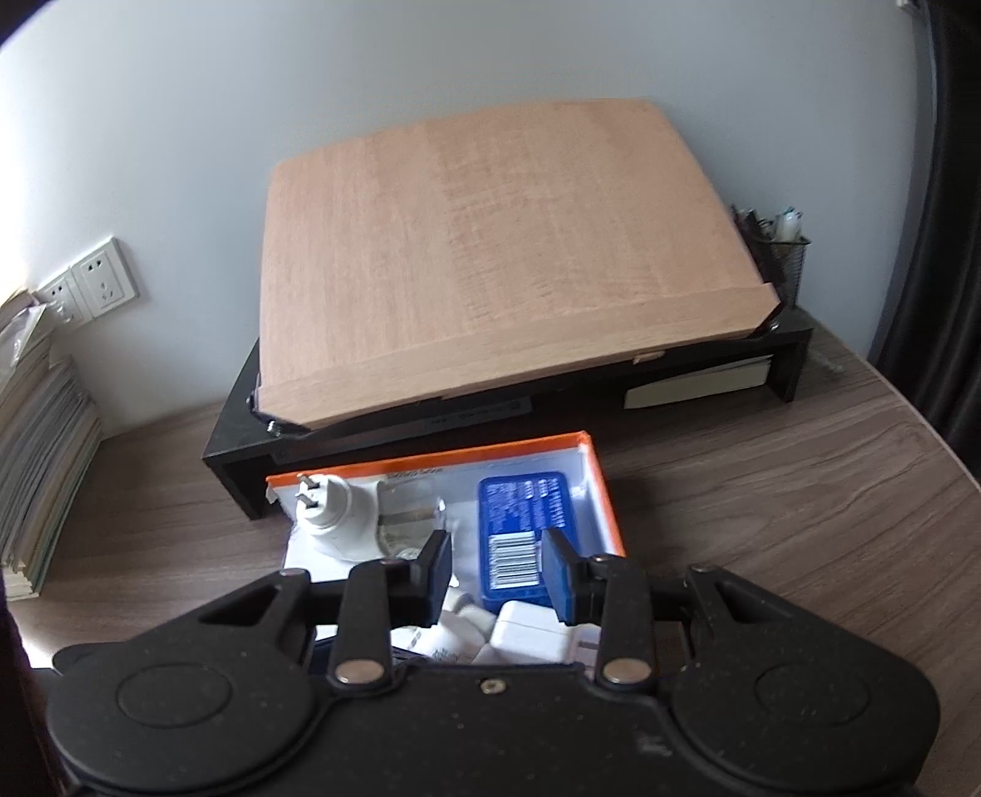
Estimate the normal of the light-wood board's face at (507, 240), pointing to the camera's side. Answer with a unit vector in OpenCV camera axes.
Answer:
[-0.05, -0.29, -0.96]
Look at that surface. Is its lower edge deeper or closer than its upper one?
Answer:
closer
